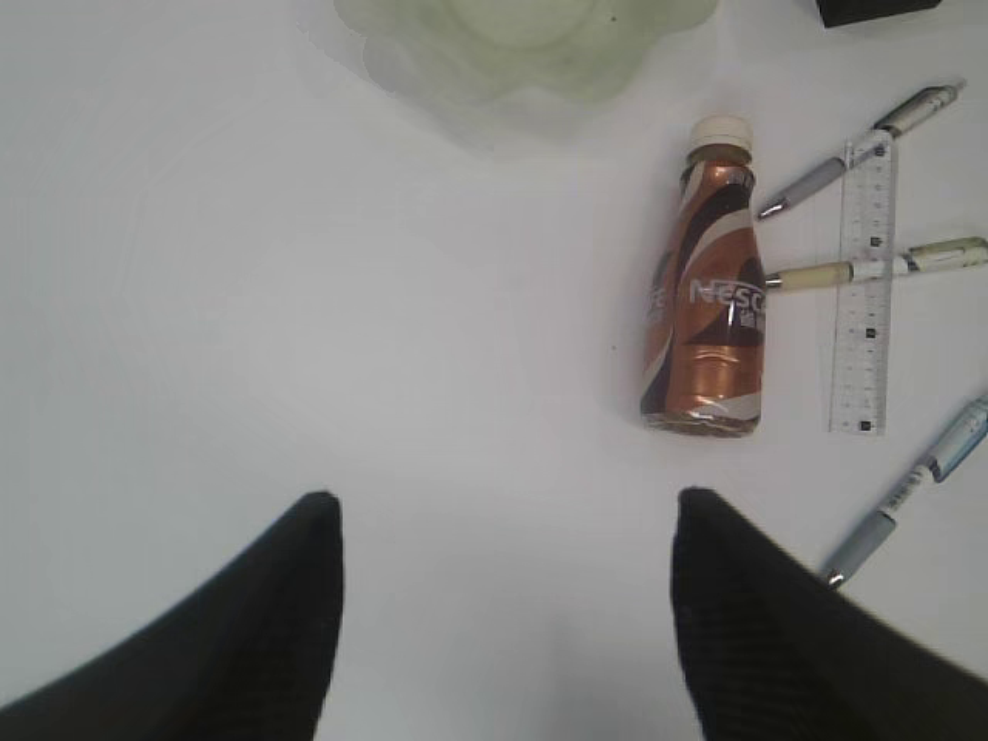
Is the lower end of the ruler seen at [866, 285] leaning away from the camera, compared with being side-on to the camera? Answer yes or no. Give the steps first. Ends: lower [856, 434]; upper [877, 130]
Axis, upper to lower (right, down, forward): [-0.15, 0.98, -0.14]
Result: No.
